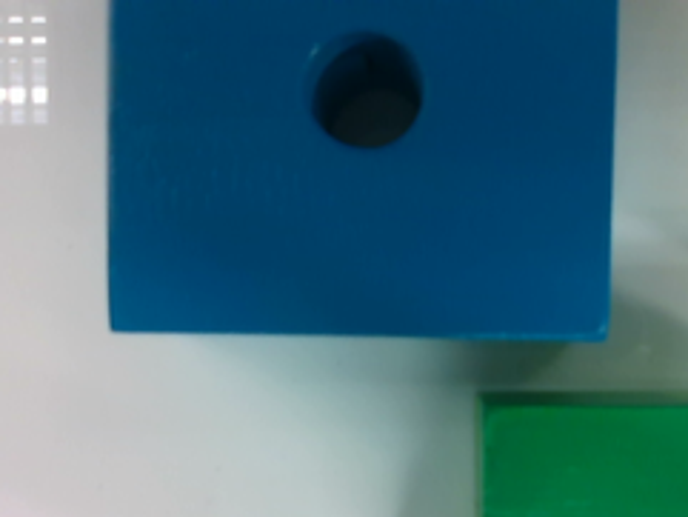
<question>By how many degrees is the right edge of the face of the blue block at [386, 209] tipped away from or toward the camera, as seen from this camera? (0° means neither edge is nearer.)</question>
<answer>3° toward</answer>
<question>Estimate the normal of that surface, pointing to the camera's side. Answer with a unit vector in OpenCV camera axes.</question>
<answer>x=-0.11, y=-0.07, z=-0.99</answer>
